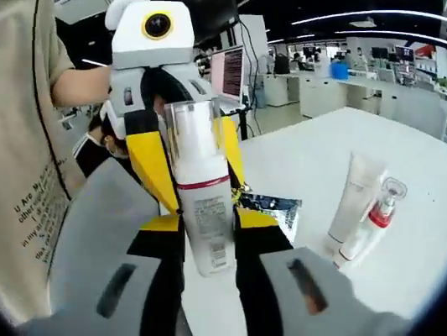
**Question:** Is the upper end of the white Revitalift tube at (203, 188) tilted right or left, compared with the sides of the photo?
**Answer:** left

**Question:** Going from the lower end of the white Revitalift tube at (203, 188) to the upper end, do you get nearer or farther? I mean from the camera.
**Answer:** nearer

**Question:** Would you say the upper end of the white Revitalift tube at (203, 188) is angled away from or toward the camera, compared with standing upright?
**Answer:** away

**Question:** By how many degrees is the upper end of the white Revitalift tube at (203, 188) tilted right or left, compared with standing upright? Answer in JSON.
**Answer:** {"direction": "right", "degrees": 2}

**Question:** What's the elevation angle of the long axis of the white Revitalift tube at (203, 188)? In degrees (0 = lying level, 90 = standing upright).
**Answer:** 72 deg

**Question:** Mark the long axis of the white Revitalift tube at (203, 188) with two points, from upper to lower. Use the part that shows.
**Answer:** (189, 100) and (221, 273)

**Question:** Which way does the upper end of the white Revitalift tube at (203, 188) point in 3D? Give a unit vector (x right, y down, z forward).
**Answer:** [-0.14, -0.95, -0.26]

